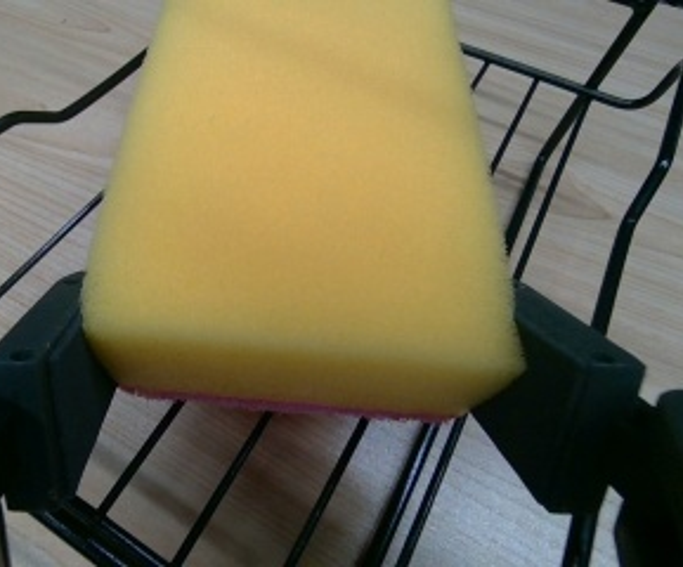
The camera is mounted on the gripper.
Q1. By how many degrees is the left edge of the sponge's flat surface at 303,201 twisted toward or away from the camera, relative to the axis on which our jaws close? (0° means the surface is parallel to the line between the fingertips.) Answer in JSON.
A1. {"direction": "toward", "degrees": 1}

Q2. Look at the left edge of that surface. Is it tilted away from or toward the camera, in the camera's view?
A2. toward

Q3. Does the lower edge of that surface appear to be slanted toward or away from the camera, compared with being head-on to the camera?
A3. toward

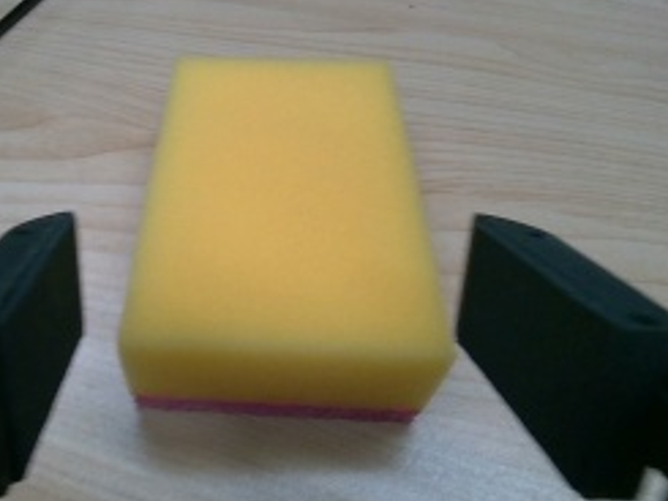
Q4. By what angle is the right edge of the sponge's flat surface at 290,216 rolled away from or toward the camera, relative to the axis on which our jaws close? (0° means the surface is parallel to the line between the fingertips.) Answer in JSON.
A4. {"direction": "toward", "degrees": 1}

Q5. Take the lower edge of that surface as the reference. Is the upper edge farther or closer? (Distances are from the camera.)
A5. farther

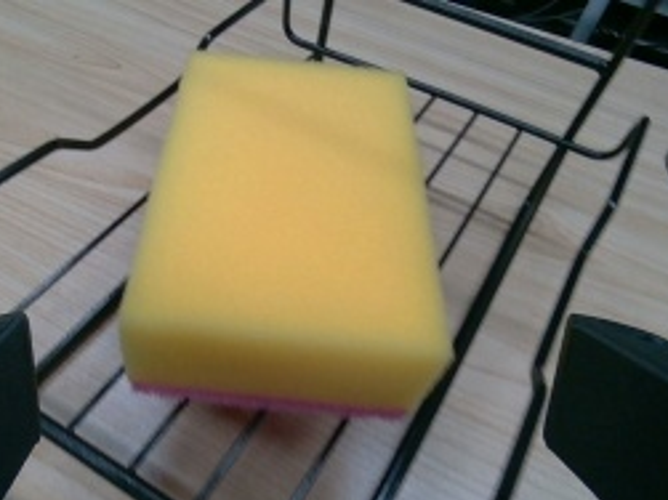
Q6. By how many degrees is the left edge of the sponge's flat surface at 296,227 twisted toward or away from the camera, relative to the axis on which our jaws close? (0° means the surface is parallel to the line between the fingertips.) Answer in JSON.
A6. {"direction": "toward", "degrees": 3}

